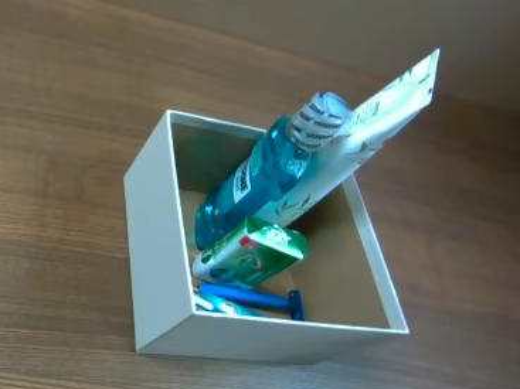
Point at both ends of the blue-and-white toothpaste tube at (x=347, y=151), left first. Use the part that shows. (x=269, y=227) and (x=445, y=54)
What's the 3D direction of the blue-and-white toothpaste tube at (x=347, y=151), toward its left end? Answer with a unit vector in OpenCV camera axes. (-0.63, 0.72, 0.28)
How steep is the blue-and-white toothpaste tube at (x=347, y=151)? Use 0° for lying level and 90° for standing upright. 67°
